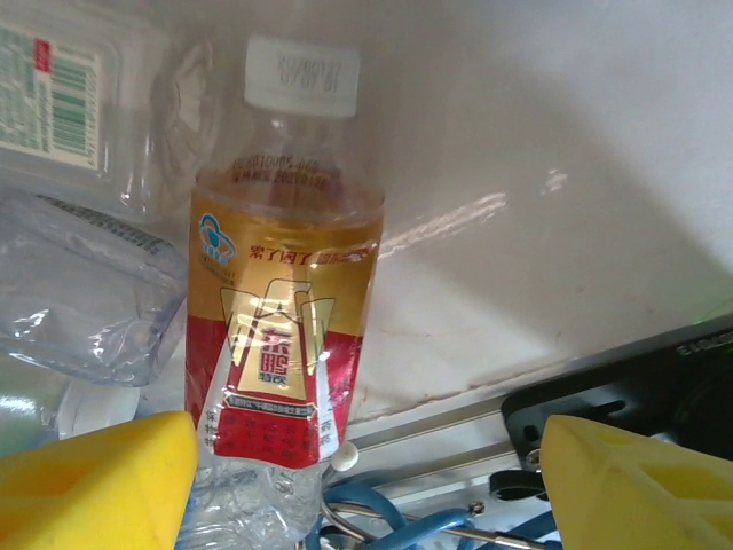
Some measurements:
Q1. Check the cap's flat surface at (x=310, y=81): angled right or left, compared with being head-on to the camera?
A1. Right

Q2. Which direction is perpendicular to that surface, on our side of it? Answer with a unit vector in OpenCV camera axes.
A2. (0.28, 0.22, -0.93)

